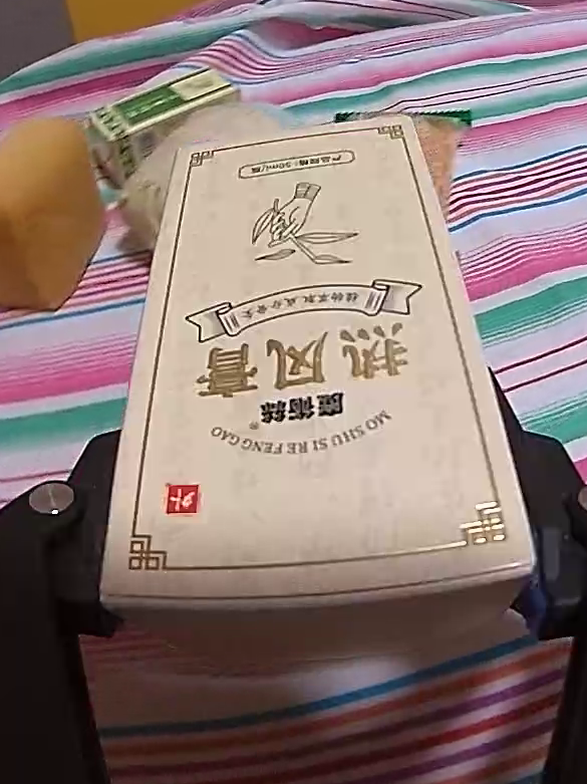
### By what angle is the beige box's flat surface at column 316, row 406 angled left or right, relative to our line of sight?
9 deg left

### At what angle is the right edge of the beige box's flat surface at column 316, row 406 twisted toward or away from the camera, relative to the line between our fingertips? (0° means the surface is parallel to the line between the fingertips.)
8 deg toward the camera

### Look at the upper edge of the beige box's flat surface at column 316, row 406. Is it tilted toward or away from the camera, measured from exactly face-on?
away from the camera

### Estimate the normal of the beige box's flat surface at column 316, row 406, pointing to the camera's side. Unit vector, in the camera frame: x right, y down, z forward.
[-0.17, -0.52, -0.84]

